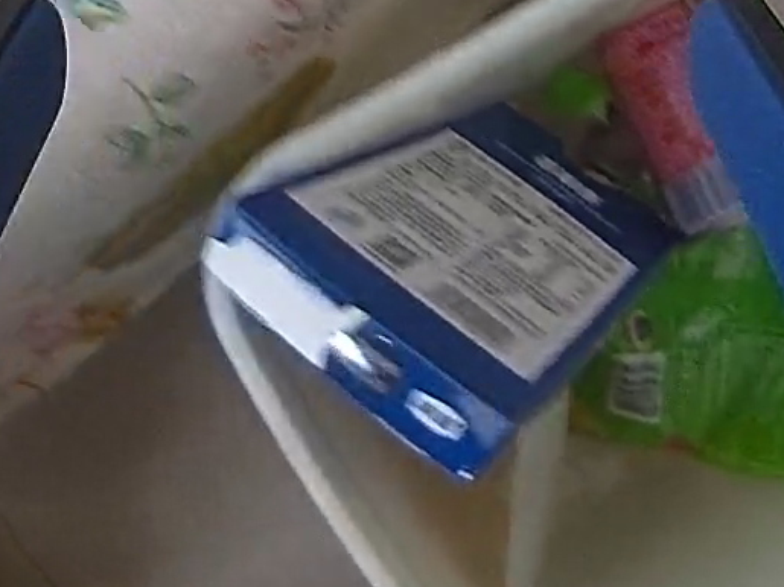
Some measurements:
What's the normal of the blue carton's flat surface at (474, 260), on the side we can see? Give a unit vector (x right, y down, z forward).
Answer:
x=0.45, y=-0.68, z=-0.58
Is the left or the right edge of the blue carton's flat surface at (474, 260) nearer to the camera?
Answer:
left
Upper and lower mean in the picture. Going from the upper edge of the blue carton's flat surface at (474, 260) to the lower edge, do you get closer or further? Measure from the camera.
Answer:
closer
